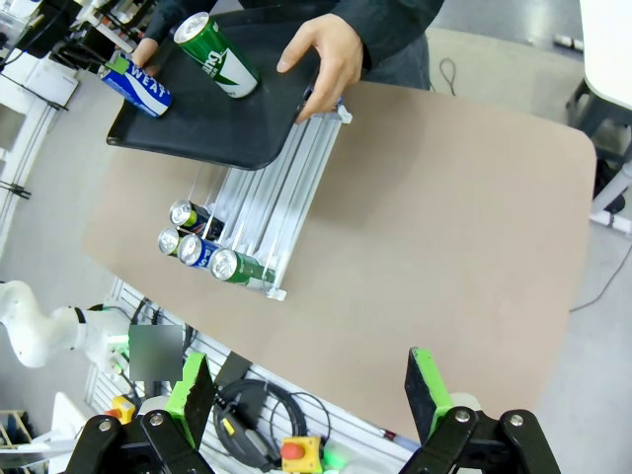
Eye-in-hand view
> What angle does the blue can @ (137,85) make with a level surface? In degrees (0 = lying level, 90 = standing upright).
89°
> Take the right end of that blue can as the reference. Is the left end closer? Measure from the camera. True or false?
true
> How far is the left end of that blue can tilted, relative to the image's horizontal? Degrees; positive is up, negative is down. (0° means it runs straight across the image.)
36
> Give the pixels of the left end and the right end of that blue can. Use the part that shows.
(106,63) and (168,108)
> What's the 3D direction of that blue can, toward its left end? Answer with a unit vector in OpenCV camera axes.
(-0.36, -0.22, -0.91)
